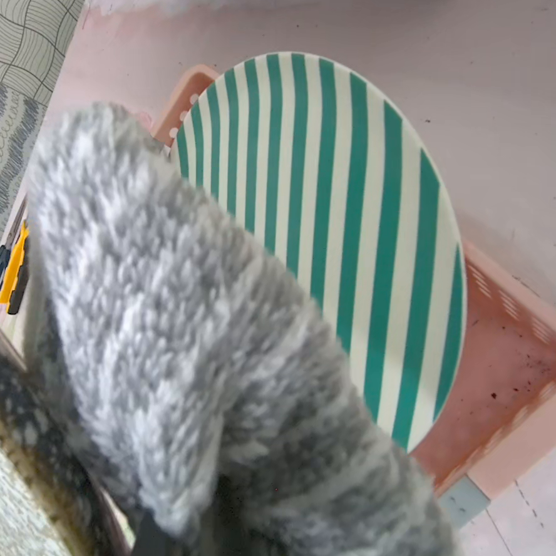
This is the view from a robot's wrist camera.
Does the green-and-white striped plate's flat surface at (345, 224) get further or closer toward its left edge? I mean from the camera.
Further
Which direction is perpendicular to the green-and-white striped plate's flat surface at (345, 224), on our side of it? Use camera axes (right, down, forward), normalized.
x=-0.69, y=0.17, z=-0.70
